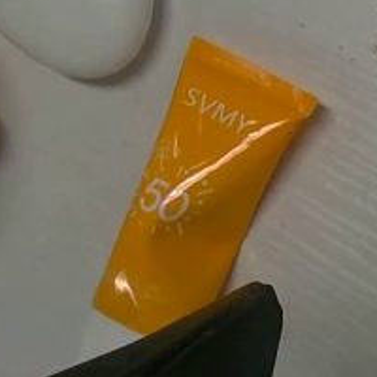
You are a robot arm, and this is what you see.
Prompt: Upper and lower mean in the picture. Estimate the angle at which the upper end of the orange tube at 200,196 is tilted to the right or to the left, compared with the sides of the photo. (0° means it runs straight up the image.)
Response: 24° right.

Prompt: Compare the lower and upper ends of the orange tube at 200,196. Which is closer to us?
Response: Upper.

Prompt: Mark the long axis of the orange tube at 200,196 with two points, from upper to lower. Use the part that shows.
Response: 259,65 and 139,333

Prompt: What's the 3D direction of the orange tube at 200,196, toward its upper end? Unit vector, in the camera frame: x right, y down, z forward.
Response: (0.38, -0.91, -0.17)

